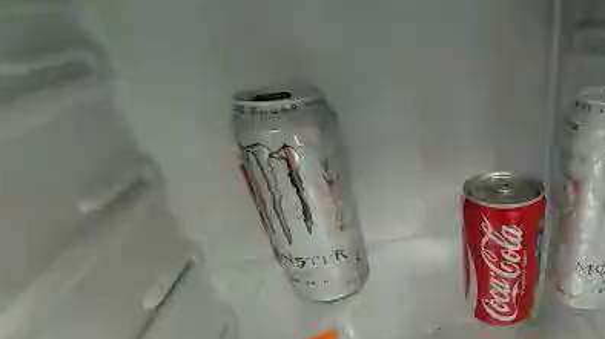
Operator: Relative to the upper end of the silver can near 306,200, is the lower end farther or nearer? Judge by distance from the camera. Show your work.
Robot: Ends: lower 333,300; upper 276,87
Axis, upper to lower (right, down, forward): [0.19, 0.94, 0.29]
Result: Farther
